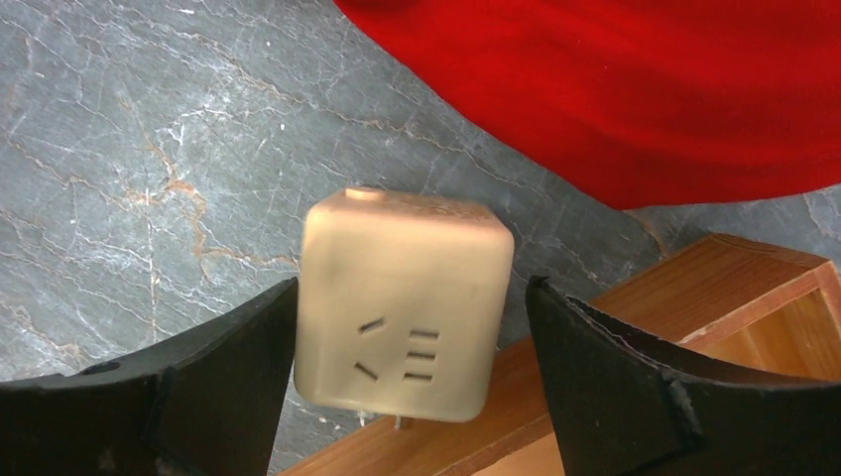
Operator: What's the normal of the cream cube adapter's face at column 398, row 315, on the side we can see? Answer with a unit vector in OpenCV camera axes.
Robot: [0.05, 0.21, -0.98]
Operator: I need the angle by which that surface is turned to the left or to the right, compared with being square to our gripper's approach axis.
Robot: Right by 4°
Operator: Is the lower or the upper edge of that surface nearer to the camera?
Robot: Upper
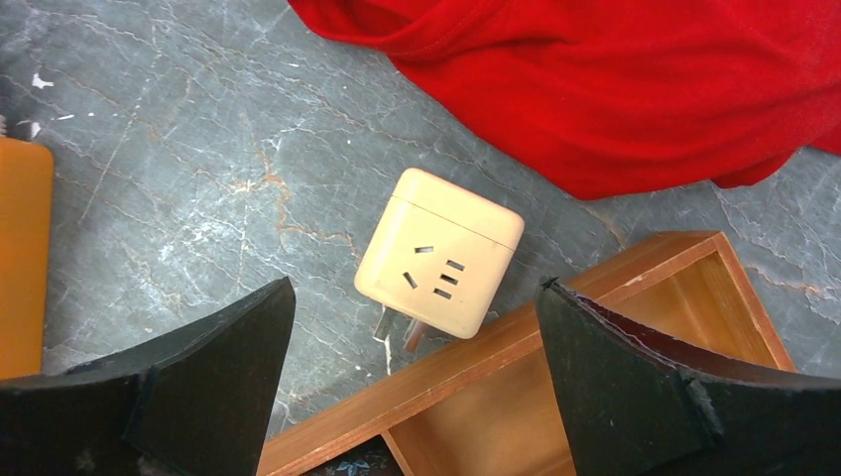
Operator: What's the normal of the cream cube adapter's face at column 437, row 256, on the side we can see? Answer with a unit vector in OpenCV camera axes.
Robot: [0.01, 0.02, -1.00]
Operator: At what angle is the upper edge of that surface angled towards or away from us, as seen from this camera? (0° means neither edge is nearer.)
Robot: Towards by 3°
